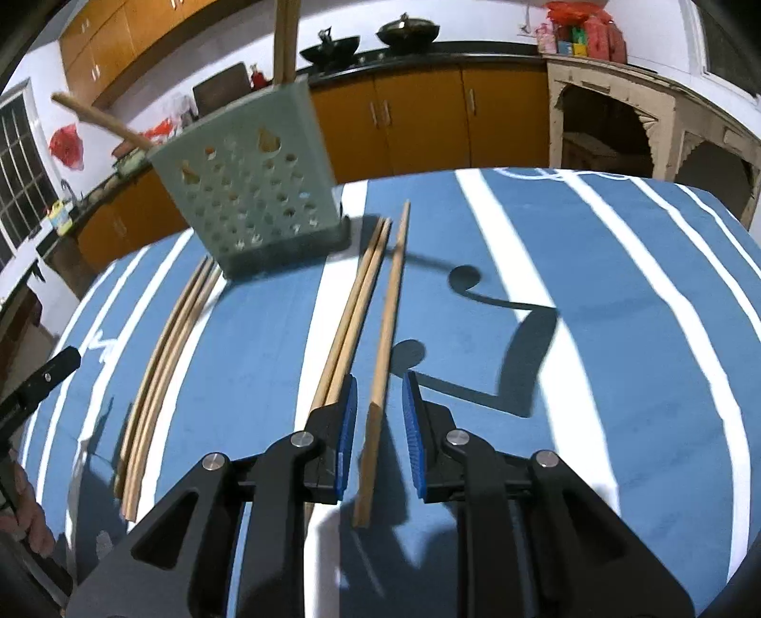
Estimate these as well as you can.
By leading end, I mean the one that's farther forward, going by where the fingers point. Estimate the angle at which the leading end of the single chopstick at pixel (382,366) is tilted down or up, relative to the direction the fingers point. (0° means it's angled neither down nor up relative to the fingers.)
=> up by 35°
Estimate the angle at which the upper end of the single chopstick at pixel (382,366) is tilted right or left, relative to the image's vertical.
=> right by 8°
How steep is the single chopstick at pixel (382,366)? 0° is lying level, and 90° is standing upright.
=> 0°
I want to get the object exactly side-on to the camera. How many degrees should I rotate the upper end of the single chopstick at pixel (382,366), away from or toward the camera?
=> turn it toward the camera by 41°
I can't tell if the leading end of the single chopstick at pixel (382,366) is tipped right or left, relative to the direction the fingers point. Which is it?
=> right
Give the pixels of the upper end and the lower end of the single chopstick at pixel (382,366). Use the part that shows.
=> (405,201) and (357,528)
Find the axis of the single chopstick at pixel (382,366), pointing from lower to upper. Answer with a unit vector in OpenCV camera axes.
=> (0.13, -0.76, 0.64)
